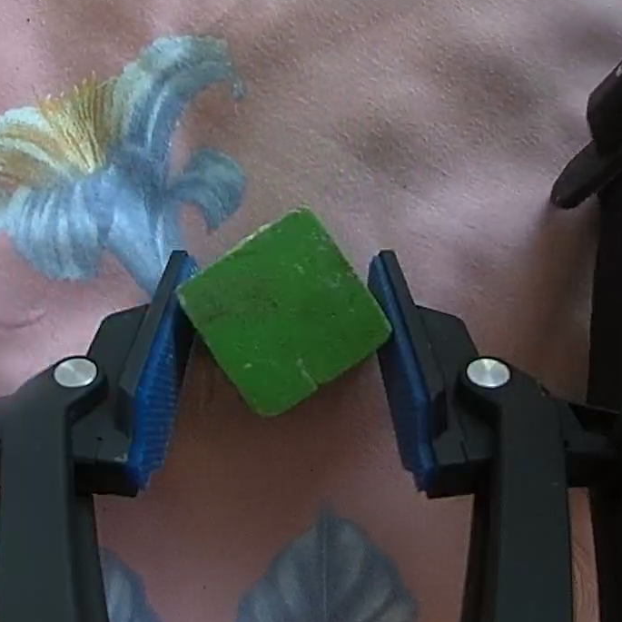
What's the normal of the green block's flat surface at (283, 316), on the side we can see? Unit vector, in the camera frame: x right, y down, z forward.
[0.08, 0.07, -0.99]

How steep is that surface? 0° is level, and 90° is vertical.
1 degree

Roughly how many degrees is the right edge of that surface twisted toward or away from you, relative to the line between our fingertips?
1 degree away

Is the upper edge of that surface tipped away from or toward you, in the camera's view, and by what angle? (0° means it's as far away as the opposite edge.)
5 degrees toward

